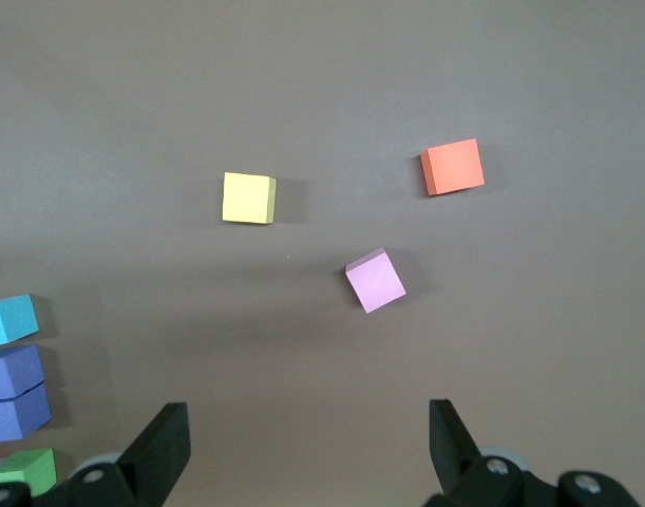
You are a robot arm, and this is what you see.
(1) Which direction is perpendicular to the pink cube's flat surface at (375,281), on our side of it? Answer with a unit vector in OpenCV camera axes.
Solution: [-0.07, 0.12, -0.99]
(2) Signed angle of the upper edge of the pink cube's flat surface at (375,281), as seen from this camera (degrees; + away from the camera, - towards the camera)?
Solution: -11
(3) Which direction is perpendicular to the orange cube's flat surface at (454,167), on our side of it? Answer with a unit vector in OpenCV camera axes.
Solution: [-0.08, 0.11, -0.99]
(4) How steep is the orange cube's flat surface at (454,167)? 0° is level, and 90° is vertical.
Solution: 0 degrees
